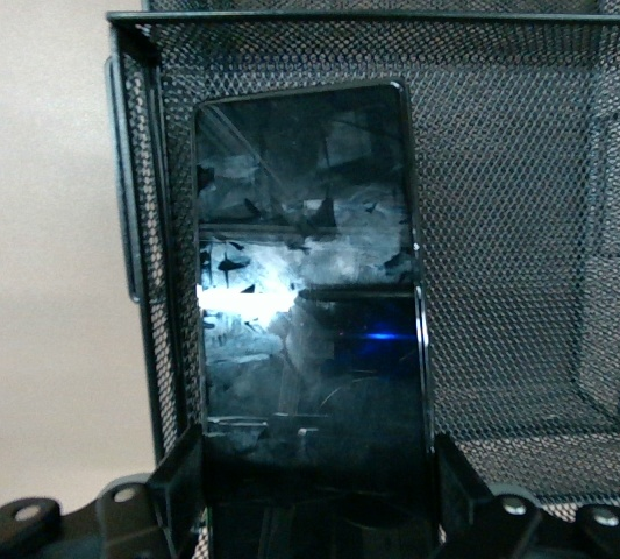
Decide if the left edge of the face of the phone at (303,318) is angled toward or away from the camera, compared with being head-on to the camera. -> away
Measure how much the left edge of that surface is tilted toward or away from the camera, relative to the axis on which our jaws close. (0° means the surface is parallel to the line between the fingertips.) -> 4° away
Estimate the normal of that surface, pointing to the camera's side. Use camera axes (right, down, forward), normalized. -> (-0.16, -0.04, -0.99)
